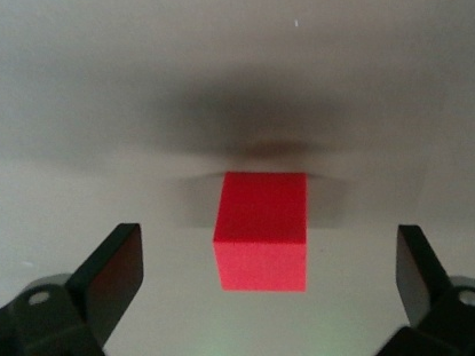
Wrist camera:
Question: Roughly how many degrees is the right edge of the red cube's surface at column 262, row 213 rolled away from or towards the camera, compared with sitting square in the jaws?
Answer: 1 degree towards the camera

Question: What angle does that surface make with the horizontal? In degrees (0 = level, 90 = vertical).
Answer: 81 degrees

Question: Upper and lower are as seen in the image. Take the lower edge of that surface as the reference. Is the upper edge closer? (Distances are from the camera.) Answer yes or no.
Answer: no

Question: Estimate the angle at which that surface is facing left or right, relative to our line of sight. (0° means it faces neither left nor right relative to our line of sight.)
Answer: 6 degrees left

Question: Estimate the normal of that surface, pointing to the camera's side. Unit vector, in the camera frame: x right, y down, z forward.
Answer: [-0.14, -0.53, -0.84]

